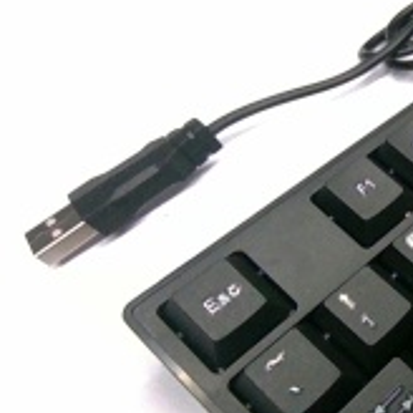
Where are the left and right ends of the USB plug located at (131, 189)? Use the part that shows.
(35, 254) and (213, 132)

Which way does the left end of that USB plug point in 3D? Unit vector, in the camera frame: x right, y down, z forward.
x=-0.75, y=0.66, z=-0.05

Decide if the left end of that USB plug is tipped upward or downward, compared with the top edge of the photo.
down

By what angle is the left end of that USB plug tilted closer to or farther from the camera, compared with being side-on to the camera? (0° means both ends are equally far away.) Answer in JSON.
{"direction": "none", "degrees": 0}

